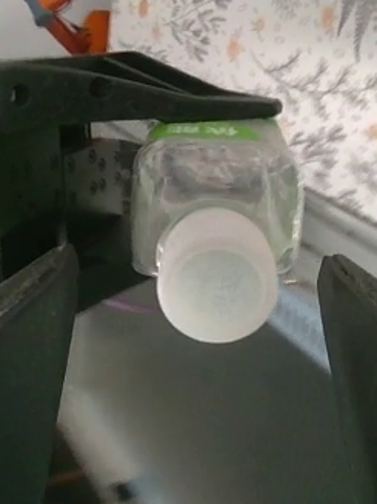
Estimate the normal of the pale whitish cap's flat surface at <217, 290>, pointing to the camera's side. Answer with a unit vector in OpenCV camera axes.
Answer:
[-0.09, 0.39, -0.92]
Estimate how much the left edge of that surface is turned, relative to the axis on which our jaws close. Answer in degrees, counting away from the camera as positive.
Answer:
3
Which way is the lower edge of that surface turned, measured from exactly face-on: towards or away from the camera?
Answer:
Away.
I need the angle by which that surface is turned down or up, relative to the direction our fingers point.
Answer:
33 degrees up.
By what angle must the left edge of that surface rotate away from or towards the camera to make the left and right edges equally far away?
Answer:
Turn it 3 degrees towards the camera.
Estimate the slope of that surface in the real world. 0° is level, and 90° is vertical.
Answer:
51 degrees.
